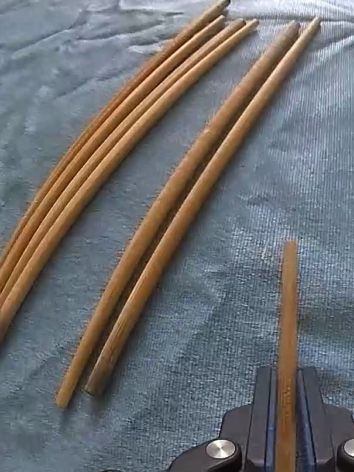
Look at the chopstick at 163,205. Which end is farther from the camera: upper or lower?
the upper end
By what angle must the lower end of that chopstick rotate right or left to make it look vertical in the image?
turn it 32 degrees right
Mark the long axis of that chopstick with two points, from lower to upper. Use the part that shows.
59,406 and 299,25
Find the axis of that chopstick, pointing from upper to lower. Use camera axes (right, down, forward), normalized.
x=-0.49, y=0.84, z=-0.24
